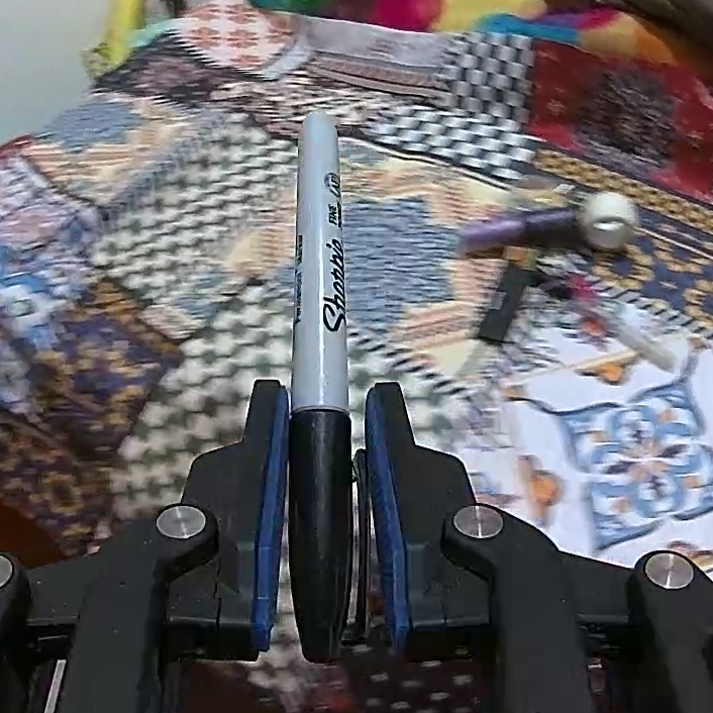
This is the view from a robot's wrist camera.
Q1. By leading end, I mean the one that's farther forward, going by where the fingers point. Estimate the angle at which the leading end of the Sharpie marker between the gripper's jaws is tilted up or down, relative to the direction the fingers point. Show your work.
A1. Ends: upper (x=319, y=112); lower (x=322, y=662)
Axis, lower to upper (right, down, forward): x=-0.04, y=-0.87, z=0.50
Fingers: x=-0.06, y=-0.42, z=0.91
Result: up by 35 degrees

